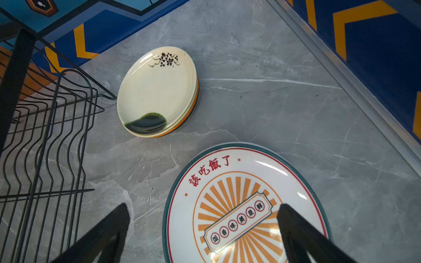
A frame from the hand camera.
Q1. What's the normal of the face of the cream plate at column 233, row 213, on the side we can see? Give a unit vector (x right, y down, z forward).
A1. [-0.18, -0.25, -0.95]

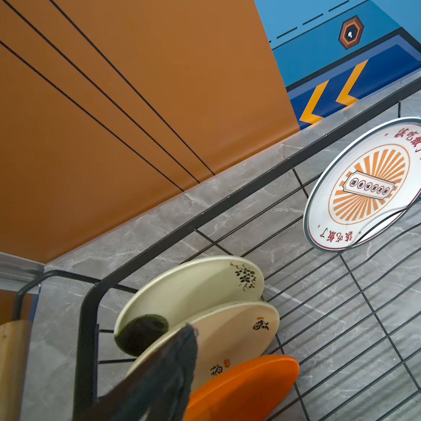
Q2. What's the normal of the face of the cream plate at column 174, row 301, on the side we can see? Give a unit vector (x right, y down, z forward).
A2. [0.38, 0.49, -0.78]

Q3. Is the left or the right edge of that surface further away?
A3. The right edge

